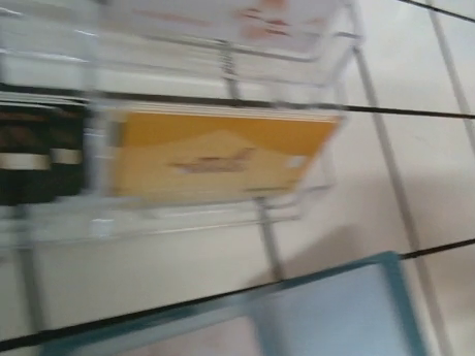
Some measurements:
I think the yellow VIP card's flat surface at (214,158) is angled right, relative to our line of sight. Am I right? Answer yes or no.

yes

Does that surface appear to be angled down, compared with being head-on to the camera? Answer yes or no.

yes

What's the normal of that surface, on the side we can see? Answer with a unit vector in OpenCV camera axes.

[0.29, 0.79, -0.55]

